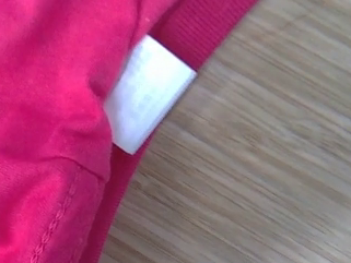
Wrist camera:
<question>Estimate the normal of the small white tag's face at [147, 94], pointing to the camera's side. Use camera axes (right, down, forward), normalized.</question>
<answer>[0.04, 0.11, -0.99]</answer>
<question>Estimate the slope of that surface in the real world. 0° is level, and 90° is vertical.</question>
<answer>2°</answer>
